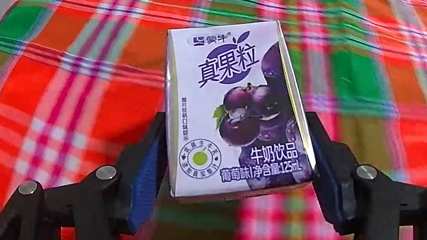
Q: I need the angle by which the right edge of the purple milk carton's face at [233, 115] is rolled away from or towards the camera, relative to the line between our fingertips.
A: away from the camera by 1 degree
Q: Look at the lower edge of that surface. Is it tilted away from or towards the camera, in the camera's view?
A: towards the camera
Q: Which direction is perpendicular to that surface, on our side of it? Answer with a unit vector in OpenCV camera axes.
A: x=-0.04, y=-0.38, z=-0.92
